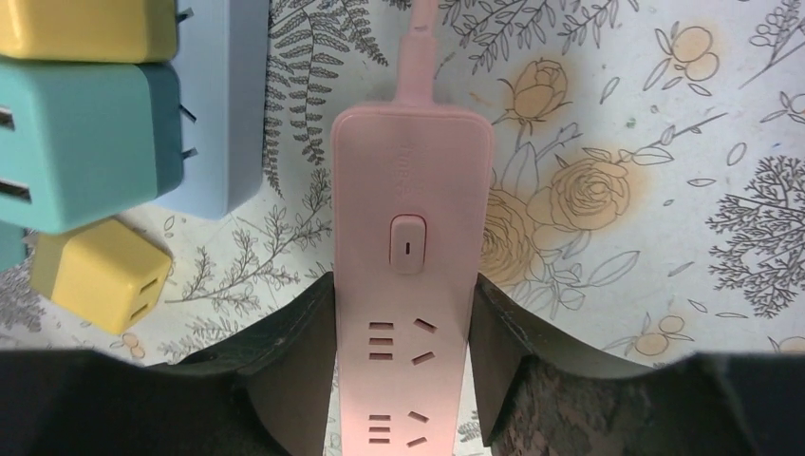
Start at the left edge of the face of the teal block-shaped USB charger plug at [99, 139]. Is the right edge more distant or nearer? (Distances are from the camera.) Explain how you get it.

Normal (right, down, forward): (0.96, 0.22, -0.16)
Result: more distant

